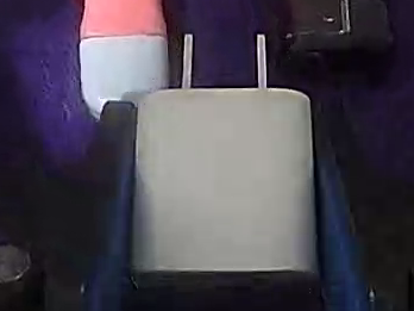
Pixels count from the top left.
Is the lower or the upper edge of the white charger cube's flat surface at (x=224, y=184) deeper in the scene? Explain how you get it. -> Normal (right, down, forward): x=-0.04, y=-0.23, z=-0.97
Result: upper
